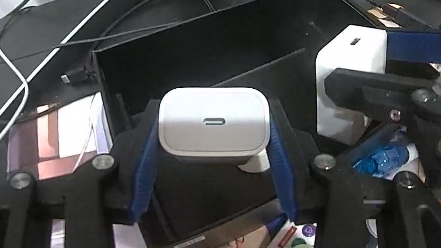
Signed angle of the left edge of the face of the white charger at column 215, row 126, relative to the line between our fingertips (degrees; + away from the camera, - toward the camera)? -1
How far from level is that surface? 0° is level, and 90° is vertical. 23 degrees.
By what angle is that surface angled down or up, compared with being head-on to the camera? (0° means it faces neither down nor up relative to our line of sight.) 8 degrees up.
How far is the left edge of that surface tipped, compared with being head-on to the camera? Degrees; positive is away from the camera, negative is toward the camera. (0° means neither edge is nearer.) -2
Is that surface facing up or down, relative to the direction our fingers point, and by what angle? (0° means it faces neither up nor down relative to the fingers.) 42 degrees up.
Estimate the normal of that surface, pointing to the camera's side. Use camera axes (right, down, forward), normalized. (0.05, -0.15, -0.99)
